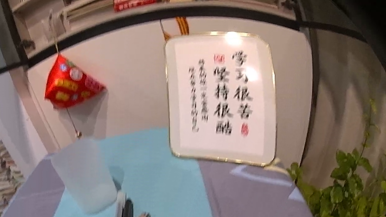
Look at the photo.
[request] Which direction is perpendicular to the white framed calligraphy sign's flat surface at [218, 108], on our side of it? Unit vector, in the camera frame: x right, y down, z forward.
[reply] [-0.20, -0.12, -0.97]
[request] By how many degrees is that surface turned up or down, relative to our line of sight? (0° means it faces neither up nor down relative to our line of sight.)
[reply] 8 degrees up
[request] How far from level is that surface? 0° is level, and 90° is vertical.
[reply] 65 degrees
